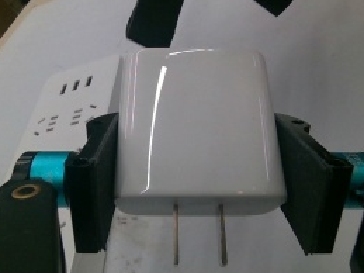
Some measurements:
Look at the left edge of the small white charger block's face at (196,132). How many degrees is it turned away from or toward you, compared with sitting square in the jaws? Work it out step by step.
Normal (right, down, forward): x=0.02, y=-0.42, z=-0.91
Line between the fingertips: x=1.00, y=0.00, z=0.05
Result: 1° away.
